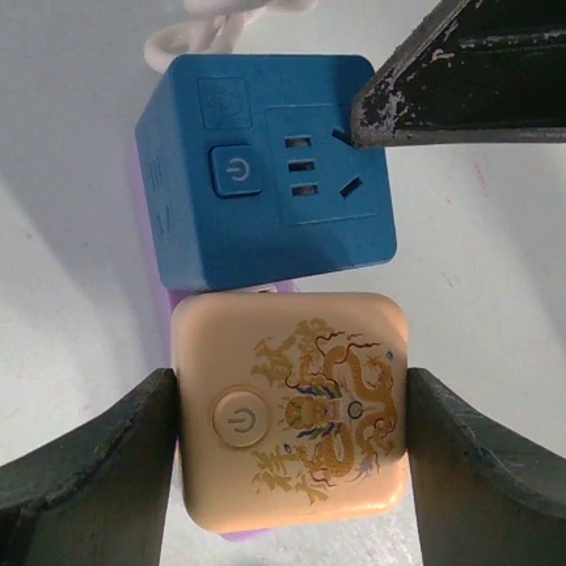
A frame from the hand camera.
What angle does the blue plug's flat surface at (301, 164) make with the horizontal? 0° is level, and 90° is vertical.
3°
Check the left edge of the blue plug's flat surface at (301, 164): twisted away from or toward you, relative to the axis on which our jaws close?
Toward me
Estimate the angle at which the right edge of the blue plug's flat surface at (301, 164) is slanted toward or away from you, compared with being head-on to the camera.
20° away from me
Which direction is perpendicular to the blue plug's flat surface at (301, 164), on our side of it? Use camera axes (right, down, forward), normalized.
[0.30, 0.02, -0.95]
